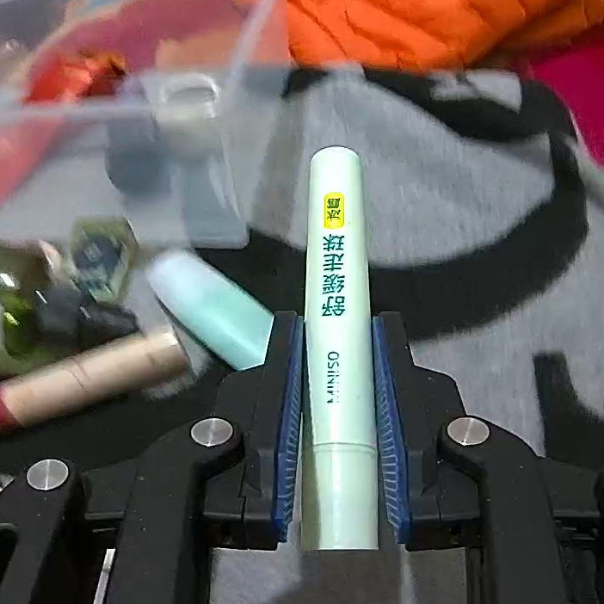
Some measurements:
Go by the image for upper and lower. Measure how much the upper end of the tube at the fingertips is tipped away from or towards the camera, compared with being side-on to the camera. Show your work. Ends: upper <336, 146>; lower <341, 551>
Axis, lower to upper (right, down, forward): [0.02, -0.89, 0.45]
Result: 25 deg away
